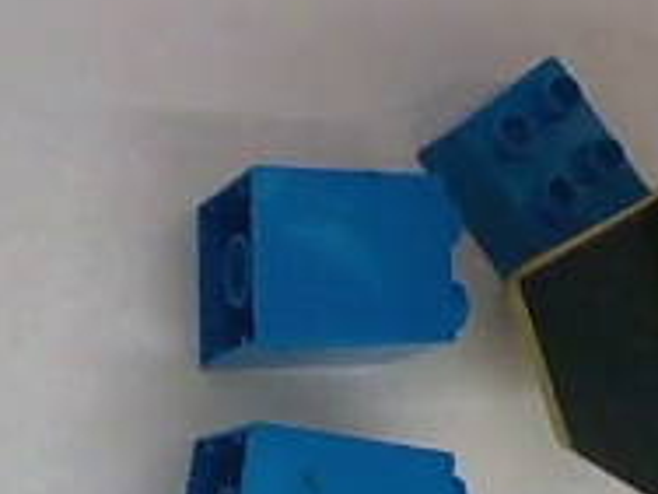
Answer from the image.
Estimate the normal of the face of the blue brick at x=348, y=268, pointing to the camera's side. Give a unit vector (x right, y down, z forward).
(0.36, -0.17, -0.92)
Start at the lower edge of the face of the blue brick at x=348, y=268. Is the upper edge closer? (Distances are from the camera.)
Nope.
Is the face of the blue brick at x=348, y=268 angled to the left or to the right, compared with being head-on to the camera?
To the right.
